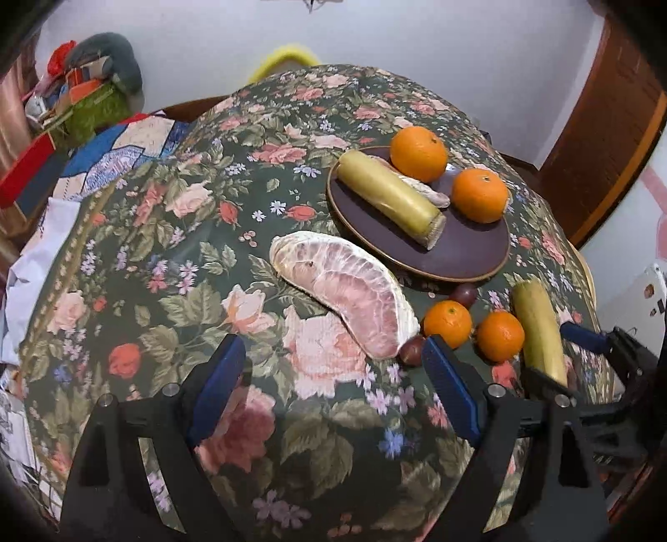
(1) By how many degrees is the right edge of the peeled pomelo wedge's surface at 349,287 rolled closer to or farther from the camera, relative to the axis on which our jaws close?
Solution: 0 degrees
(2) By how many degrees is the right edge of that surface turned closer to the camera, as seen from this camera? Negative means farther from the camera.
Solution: -4
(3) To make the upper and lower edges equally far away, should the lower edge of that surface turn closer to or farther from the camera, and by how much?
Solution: Turn it 17 degrees farther from the camera
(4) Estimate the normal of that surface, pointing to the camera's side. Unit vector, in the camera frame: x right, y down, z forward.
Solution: (0.00, -0.36, -0.93)
